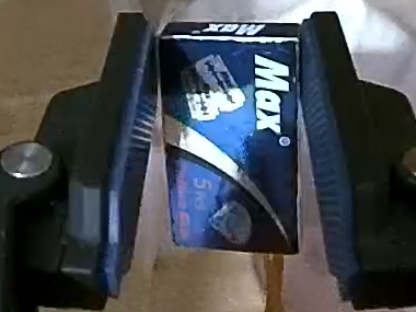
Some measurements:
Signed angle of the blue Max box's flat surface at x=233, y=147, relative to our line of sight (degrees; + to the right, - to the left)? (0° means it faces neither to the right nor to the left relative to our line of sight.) -4
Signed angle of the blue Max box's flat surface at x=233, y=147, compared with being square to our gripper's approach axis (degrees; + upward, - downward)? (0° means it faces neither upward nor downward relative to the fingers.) 20
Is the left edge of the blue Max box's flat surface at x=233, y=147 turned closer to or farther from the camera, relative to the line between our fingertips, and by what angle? 5° farther from the camera
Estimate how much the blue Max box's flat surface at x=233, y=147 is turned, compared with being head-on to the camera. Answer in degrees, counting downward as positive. 20
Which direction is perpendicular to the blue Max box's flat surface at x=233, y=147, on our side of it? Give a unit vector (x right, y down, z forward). (-0.10, 0.35, -0.93)
